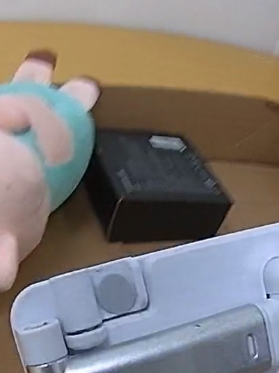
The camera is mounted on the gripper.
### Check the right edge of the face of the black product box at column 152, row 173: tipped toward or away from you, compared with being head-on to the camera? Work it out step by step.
Normal (right, down, forward): [0.27, -0.77, -0.57]
Result: away

